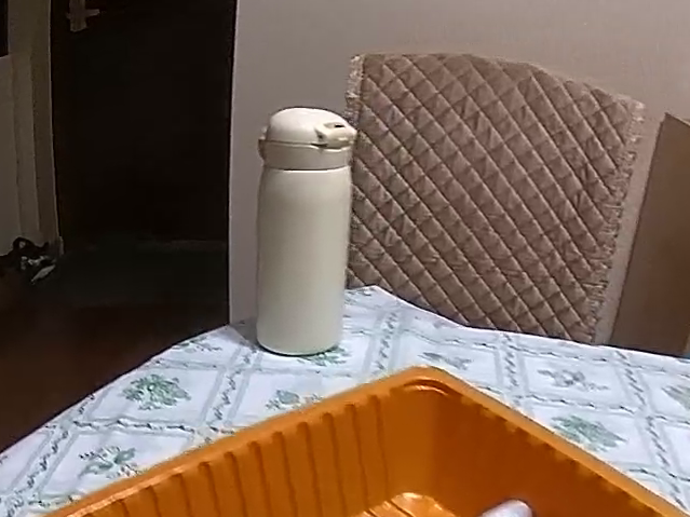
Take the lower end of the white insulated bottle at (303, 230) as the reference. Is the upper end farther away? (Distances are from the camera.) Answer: No.
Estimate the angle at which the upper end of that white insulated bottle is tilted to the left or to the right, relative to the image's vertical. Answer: Right by 2 degrees.
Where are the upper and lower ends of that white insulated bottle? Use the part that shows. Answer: (309, 107) and (299, 355)
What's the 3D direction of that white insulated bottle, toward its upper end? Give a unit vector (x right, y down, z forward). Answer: [0.04, -0.95, -0.32]
